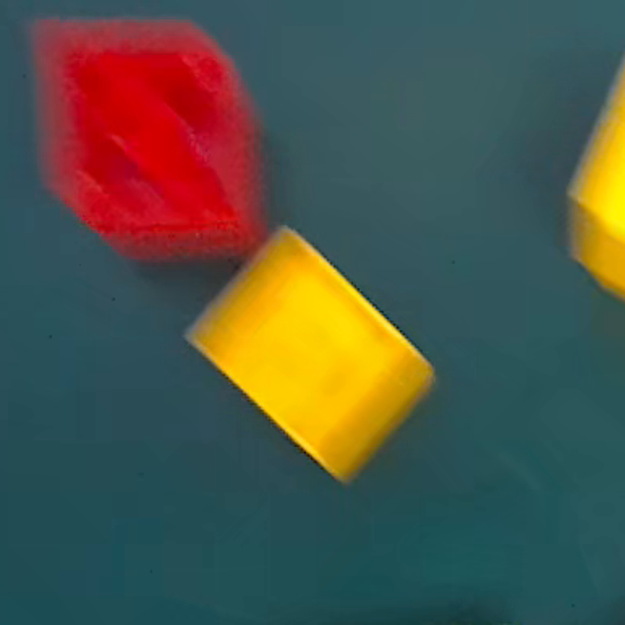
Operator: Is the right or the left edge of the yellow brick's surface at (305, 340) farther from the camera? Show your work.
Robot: Normal (right, down, forward): x=-0.20, y=-0.28, z=-0.94
Result: Left.
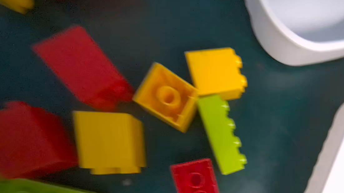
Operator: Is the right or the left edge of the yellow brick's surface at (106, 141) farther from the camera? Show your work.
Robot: Normal (right, down, forward): x=-0.16, y=-0.20, z=-0.97
Result: Left.
